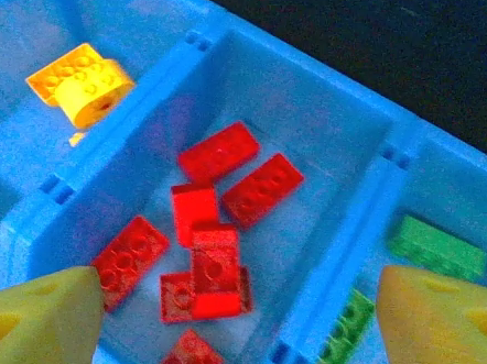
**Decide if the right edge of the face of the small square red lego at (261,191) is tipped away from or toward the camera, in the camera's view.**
away from the camera

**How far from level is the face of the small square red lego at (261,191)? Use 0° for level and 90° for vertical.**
4°

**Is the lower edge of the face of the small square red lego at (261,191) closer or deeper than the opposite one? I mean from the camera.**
closer

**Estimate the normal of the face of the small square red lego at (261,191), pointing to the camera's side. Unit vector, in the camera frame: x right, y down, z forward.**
(0.12, -0.31, -0.94)

